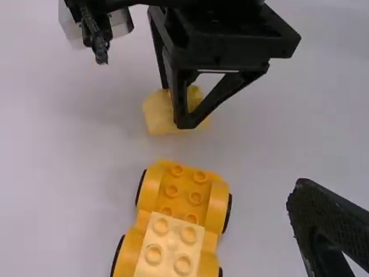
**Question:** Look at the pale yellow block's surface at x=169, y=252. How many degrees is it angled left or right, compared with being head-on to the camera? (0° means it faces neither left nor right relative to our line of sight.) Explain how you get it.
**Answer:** Normal (right, down, forward): (0.14, -0.55, -0.82)
Result: 6° right

